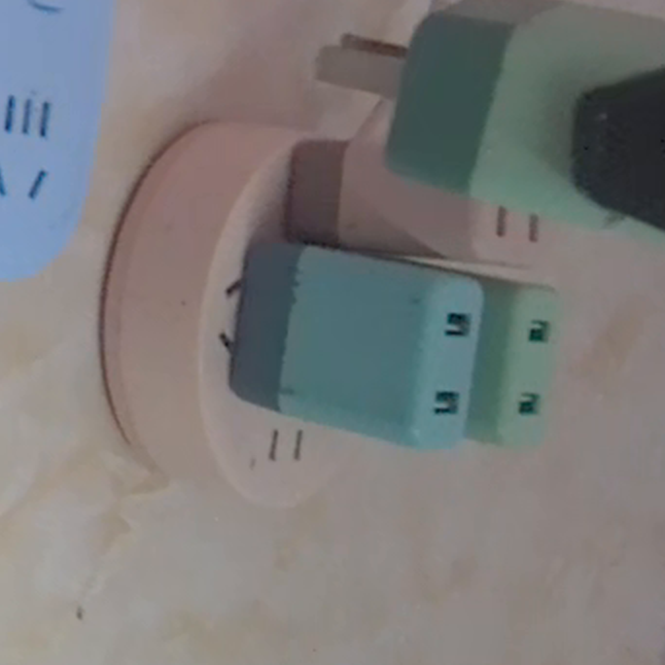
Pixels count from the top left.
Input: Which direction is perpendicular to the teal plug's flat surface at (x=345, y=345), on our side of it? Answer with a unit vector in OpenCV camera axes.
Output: x=-0.42, y=-0.01, z=-0.91
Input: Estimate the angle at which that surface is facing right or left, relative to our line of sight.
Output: left by 25°
